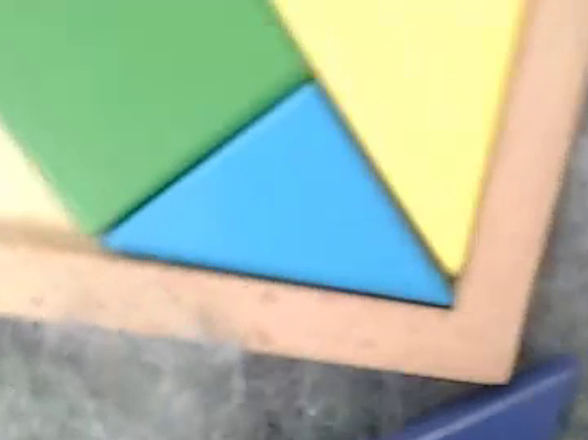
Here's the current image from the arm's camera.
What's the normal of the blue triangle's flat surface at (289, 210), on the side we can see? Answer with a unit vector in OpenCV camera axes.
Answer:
(-0.02, 0.09, -1.00)
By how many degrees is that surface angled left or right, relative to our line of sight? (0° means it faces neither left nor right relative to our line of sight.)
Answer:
Left by 1°
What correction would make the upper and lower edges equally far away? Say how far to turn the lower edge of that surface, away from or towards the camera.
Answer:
Turn it towards the camera by 4°
